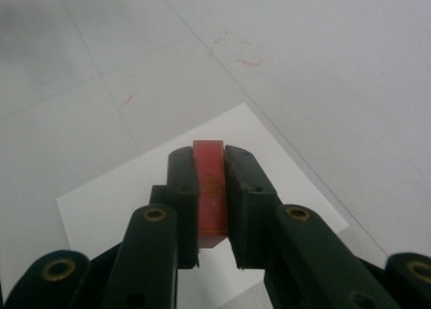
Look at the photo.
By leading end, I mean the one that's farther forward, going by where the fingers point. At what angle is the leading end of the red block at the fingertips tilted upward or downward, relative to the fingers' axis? 43 degrees up
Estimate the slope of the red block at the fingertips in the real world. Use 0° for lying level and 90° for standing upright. 0 degrees
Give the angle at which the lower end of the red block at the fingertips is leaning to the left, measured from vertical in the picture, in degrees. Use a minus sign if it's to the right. -3
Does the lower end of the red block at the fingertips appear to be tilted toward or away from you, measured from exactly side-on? toward
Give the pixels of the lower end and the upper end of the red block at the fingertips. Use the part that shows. column 214, row 247 and column 208, row 140
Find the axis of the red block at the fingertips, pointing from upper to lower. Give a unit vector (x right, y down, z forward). (0.06, 0.87, -0.49)
